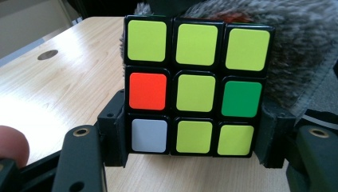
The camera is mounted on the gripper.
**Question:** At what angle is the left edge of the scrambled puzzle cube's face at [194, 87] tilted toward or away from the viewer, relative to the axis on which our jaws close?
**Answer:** 0 degrees

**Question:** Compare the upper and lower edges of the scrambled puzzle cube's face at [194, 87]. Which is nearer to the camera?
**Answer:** upper

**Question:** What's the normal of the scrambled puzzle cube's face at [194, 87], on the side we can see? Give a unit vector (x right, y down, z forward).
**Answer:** (-0.01, 0.24, -0.97)

